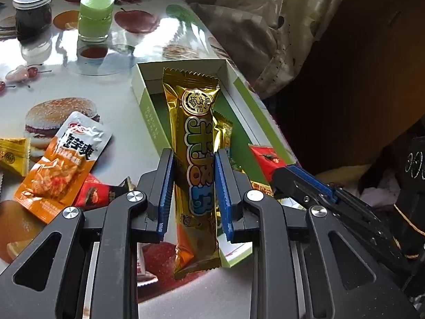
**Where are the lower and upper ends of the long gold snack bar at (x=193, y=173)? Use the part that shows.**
(x=199, y=278) and (x=188, y=67)

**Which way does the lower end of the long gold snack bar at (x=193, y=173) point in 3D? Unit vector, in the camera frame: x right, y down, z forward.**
x=0.05, y=0.99, z=0.10

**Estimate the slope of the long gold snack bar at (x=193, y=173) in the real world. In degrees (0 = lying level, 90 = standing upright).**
26 degrees

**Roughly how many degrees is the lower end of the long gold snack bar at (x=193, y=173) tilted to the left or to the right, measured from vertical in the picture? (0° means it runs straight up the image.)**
Right by 3 degrees

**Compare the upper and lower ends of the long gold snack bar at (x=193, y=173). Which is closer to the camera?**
Upper

